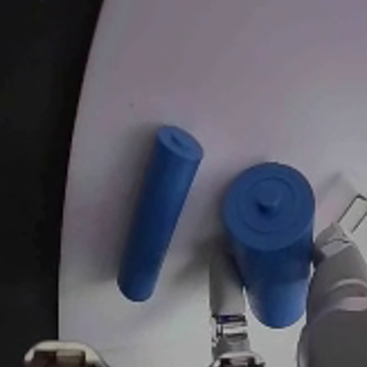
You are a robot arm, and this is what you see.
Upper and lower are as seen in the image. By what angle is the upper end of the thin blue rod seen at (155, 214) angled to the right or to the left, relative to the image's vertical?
right by 17 deg

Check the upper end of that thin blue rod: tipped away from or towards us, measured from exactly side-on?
towards

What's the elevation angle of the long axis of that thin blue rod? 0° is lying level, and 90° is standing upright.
0 deg

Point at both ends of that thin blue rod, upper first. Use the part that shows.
(183, 130) and (131, 300)

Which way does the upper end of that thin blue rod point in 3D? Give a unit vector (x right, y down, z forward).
x=0.37, y=-0.81, z=-0.45

